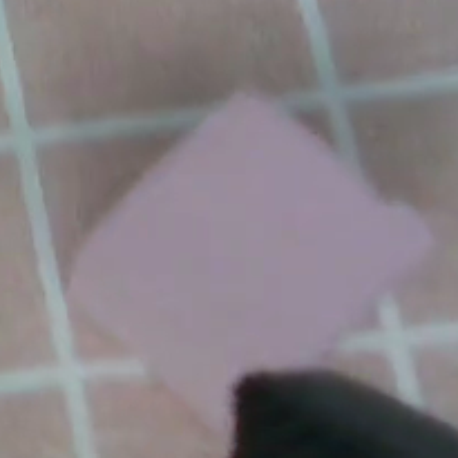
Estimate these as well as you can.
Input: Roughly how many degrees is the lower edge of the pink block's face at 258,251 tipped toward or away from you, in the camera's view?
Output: 14° toward
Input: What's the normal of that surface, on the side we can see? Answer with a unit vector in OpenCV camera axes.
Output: [0.10, -0.25, -0.96]
